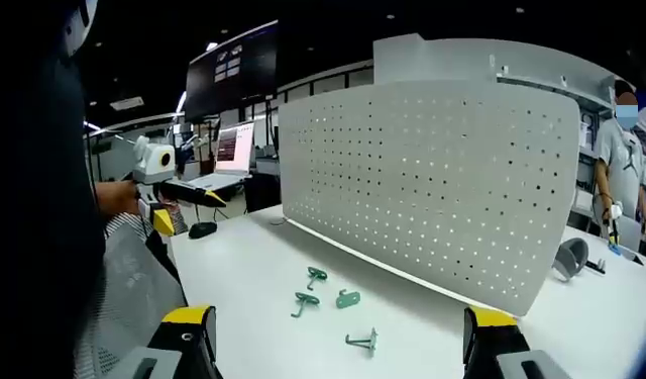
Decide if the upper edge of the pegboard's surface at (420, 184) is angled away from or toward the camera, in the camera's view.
Toward.
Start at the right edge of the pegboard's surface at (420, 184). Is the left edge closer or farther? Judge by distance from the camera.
Farther.
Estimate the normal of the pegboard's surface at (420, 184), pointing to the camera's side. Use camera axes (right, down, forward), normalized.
[-0.75, 0.18, -0.64]
